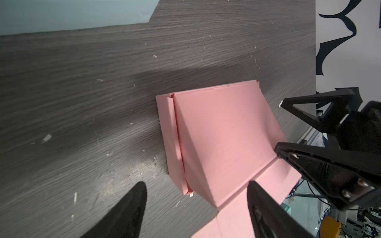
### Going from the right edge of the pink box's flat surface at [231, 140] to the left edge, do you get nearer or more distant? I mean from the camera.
Nearer.

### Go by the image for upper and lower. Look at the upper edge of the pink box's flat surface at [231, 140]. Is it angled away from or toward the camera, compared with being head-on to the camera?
Away from the camera.

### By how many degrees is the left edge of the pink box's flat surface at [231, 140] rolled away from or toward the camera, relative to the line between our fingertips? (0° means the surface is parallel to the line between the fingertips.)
26° toward the camera.

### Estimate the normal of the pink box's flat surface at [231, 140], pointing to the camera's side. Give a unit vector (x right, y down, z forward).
x=0.42, y=-0.35, z=-0.84

